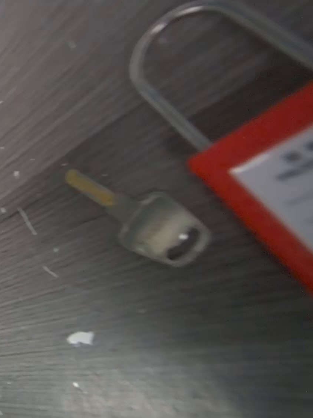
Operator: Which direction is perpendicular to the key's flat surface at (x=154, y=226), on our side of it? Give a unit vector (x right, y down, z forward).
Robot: [-0.14, 0.07, -0.99]
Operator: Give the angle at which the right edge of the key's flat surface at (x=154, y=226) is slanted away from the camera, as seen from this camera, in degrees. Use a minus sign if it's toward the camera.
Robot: -9
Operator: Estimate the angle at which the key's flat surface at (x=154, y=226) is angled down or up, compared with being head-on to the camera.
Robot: Down by 7°.
